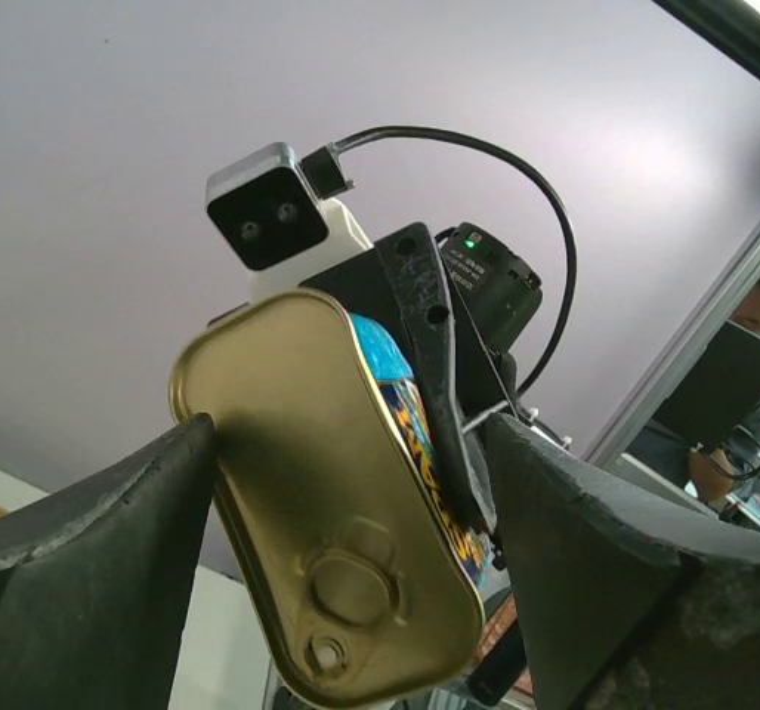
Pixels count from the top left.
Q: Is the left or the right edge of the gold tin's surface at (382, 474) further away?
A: the left edge
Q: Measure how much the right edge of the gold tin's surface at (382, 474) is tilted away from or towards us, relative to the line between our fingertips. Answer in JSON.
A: {"direction": "towards", "degrees": 13}
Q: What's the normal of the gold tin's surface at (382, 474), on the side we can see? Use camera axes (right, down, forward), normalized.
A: [-0.18, -0.01, -0.98]
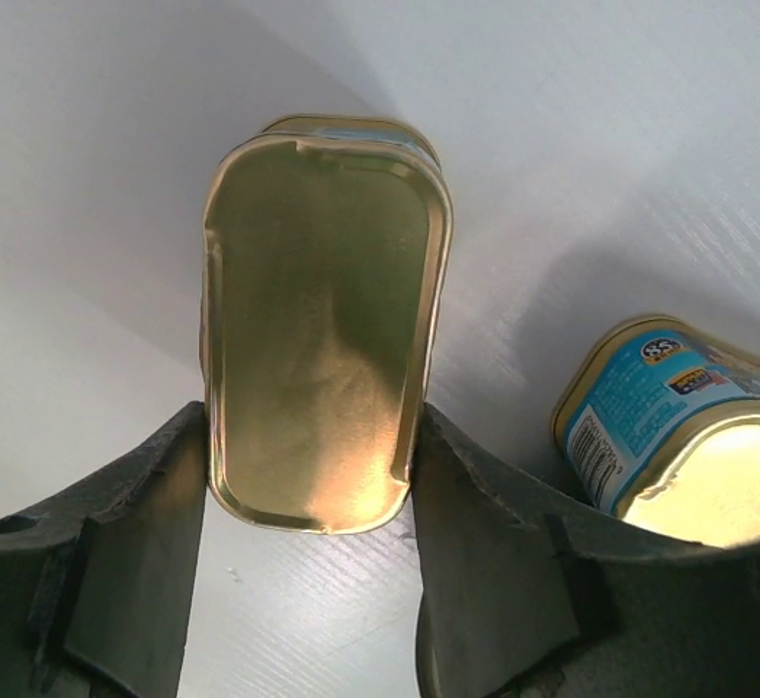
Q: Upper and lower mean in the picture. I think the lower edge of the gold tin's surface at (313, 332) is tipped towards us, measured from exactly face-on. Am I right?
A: no
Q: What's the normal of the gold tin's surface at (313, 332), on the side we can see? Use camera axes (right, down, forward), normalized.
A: [0.05, 0.35, -0.93]
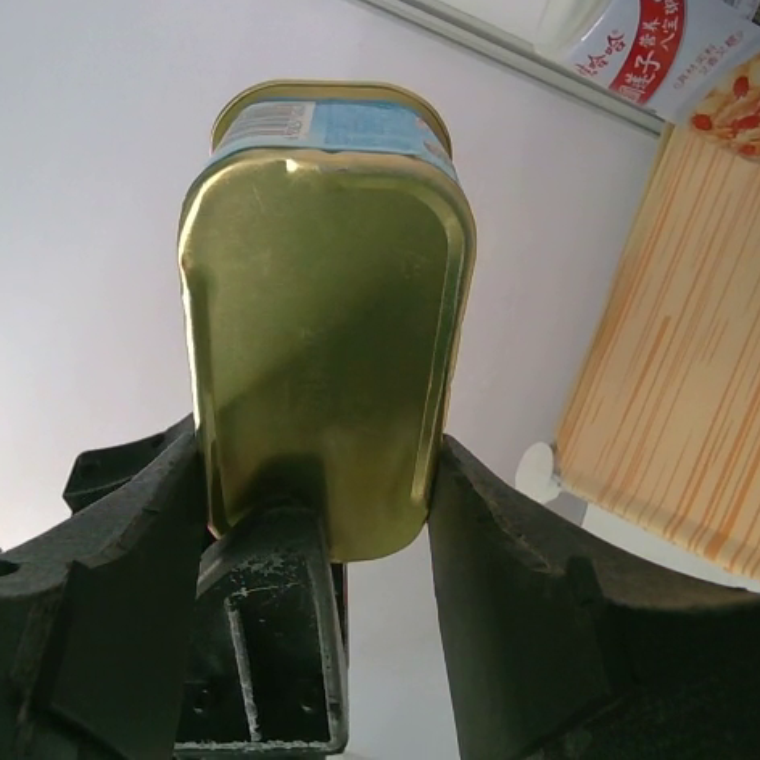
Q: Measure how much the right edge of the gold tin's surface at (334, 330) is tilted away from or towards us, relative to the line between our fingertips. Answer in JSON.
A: {"direction": "towards", "degrees": 2}
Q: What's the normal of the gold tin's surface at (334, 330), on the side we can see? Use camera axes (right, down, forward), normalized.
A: [0.05, 0.48, -0.88]
